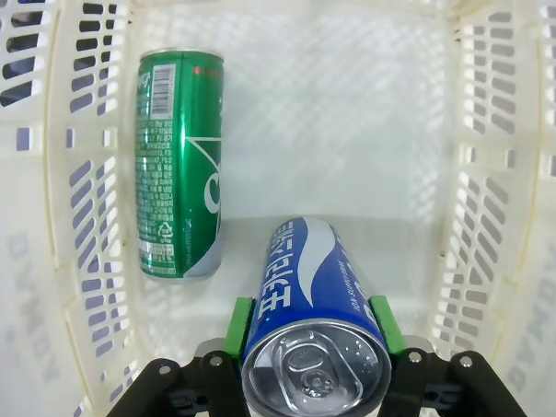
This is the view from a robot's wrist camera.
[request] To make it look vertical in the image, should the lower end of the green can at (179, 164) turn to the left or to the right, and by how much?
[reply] 0°.
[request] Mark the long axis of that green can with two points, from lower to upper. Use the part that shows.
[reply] (184, 280) and (182, 48)
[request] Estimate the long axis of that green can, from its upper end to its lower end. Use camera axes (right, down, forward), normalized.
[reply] (-0.03, 0.98, 0.21)
